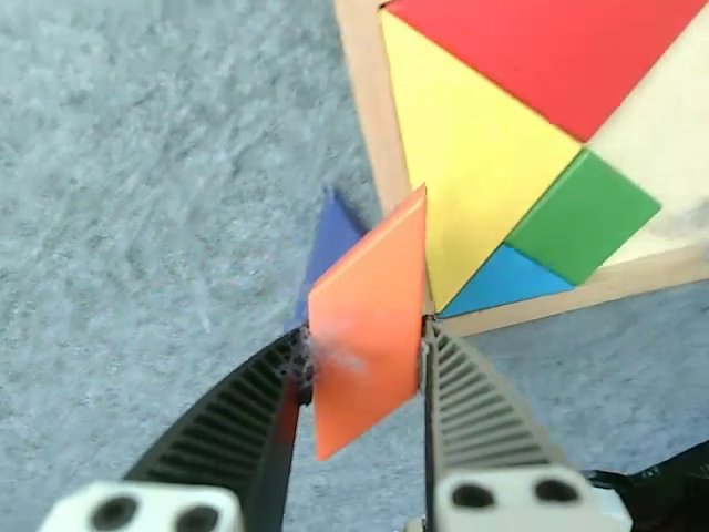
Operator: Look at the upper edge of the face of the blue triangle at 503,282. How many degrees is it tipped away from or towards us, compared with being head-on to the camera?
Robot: Towards by 37°.
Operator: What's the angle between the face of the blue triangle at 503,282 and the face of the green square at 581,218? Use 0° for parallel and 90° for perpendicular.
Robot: 2°.
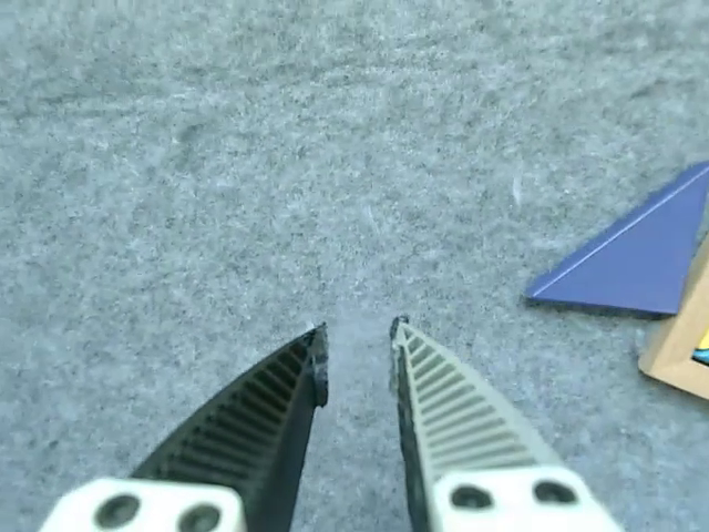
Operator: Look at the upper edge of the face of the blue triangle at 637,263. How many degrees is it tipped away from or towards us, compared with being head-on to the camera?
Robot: Towards by 8°.
